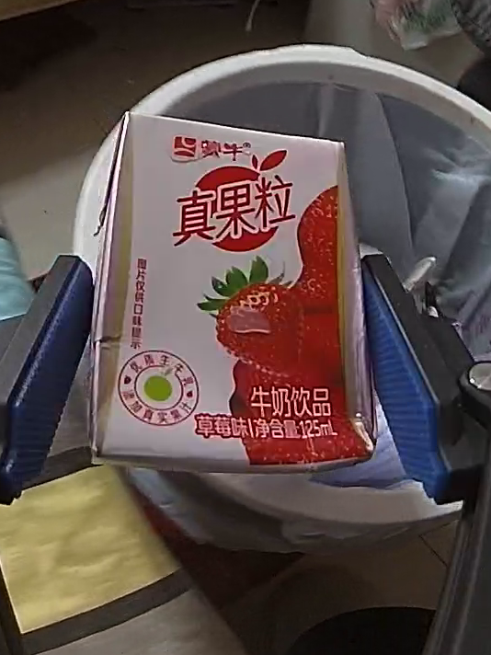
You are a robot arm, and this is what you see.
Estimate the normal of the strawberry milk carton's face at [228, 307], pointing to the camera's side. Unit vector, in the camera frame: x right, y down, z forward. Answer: x=0.18, y=-0.24, z=-0.95
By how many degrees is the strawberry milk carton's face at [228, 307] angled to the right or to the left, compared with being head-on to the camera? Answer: 9° right.
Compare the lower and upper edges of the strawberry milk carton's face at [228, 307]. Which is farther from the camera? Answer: Upper.
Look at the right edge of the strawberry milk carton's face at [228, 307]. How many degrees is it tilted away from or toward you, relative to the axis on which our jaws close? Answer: 8° away.
